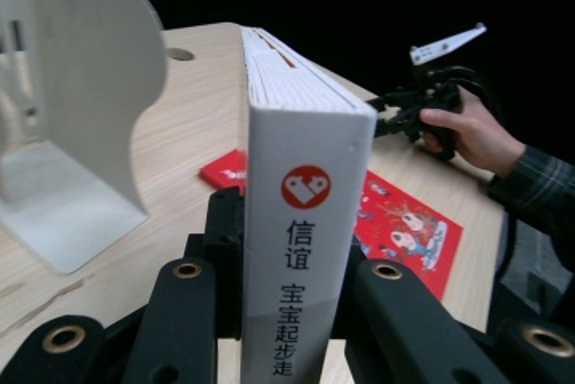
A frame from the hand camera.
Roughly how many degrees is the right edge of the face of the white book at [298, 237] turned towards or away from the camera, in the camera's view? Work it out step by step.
Normal (right, down, forward): (0.11, 0.45, -0.89)
Result: 9° away from the camera
